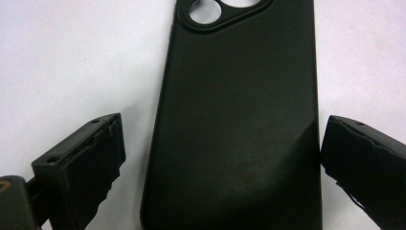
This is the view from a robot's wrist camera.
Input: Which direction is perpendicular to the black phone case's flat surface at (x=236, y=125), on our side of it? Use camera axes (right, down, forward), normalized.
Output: x=-0.04, y=-0.26, z=-0.96
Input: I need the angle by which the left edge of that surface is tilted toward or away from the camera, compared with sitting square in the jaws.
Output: 2 degrees away
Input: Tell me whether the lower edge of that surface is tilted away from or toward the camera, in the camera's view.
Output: toward
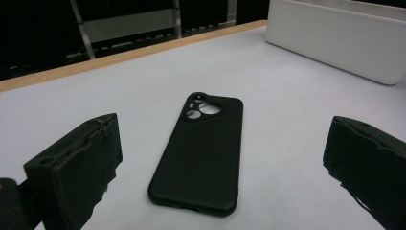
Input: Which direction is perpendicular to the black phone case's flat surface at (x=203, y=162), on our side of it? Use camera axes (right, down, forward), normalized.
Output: x=0.01, y=-0.78, z=-0.63
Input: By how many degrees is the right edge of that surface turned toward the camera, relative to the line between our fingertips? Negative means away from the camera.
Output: 0
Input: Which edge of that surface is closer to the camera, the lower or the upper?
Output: lower
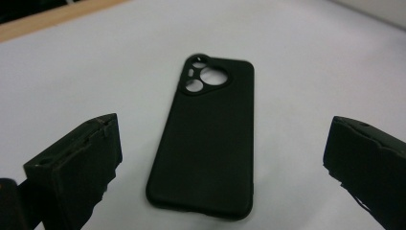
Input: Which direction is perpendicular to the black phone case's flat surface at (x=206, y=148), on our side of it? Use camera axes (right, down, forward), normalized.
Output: x=0.00, y=-0.59, z=-0.81
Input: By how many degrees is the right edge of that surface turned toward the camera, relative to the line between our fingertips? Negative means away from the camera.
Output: 0
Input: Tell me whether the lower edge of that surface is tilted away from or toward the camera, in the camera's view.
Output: toward
